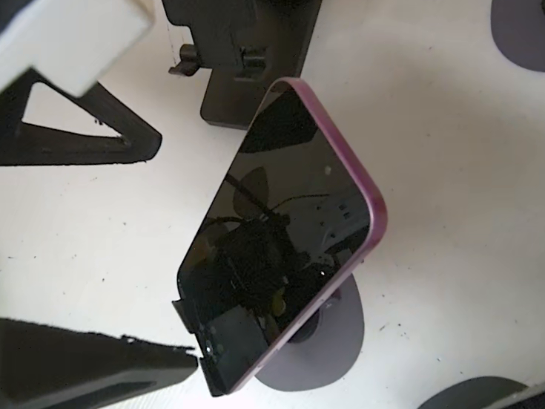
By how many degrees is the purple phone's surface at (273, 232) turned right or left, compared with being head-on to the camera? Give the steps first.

Normal (right, down, forward): [-0.77, 0.13, -0.63]
Result: 51° left

